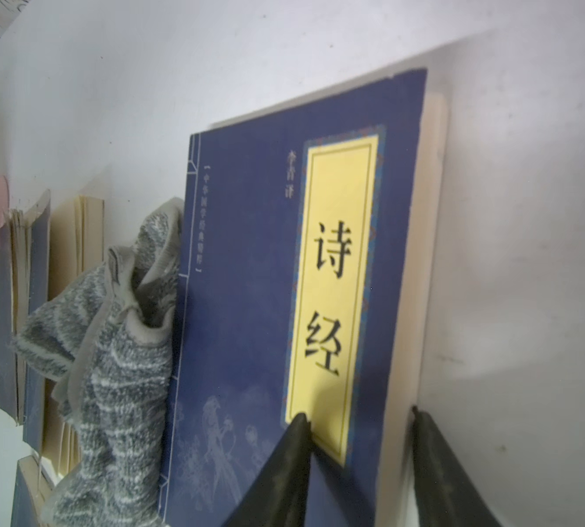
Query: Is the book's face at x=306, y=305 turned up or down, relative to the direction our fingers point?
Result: up
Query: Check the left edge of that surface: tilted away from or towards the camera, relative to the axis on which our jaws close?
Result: away
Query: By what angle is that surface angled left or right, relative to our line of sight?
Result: 42° left
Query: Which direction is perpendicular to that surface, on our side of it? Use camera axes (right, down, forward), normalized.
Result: (-0.71, -0.03, -0.71)
